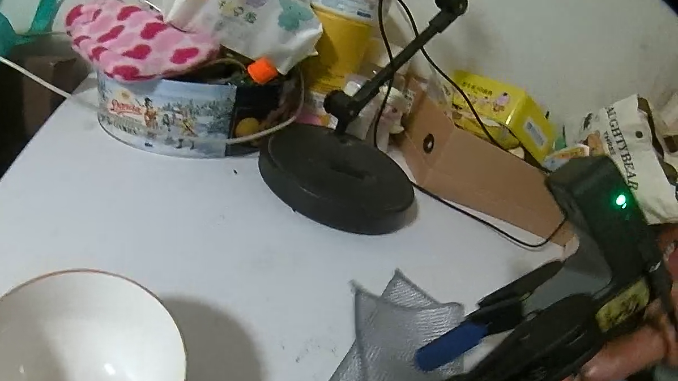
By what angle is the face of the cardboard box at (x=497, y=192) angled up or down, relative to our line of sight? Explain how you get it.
Normal (right, down, forward): (0.12, 0.61, -0.78)
Result: 42 degrees down
